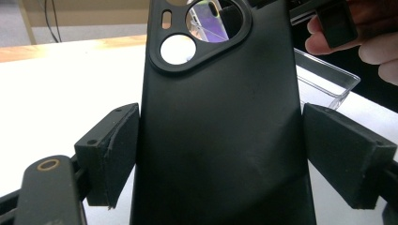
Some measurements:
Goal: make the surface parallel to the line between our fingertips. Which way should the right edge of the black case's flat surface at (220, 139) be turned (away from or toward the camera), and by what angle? Turn it 3 degrees away from the camera.
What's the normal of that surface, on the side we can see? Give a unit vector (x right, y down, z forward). [-0.06, -0.22, -0.97]
